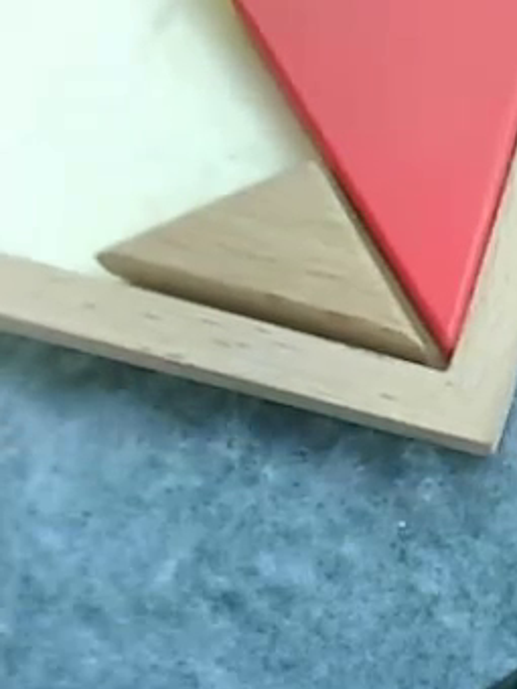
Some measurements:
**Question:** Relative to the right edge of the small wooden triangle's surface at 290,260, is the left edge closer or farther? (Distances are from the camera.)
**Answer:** farther

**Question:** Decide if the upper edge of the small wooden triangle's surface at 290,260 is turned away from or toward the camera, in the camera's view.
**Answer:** away

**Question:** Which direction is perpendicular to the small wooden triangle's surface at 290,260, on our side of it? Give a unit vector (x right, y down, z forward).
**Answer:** x=-0.28, y=-0.30, z=-0.91

